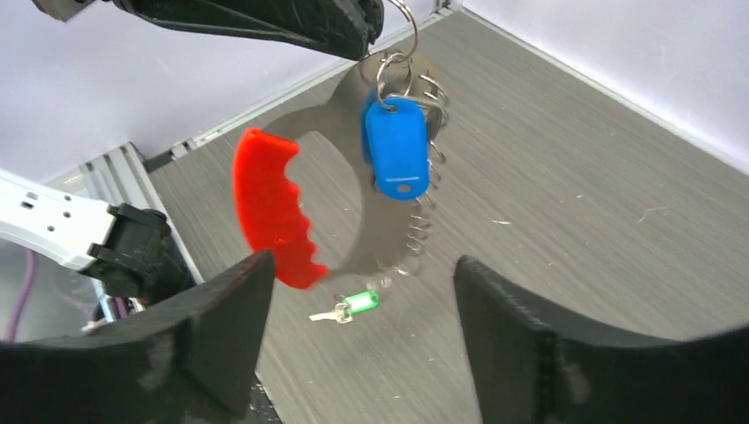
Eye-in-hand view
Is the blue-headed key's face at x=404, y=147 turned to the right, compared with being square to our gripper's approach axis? Yes
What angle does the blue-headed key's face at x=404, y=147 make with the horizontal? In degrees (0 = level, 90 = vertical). 67 deg
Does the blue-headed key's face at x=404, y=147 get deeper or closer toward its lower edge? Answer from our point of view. Deeper
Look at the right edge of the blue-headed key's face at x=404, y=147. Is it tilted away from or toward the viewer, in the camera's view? Away from the viewer
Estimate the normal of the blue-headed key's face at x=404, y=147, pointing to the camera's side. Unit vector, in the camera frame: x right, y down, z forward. [0.35, 0.48, -0.81]
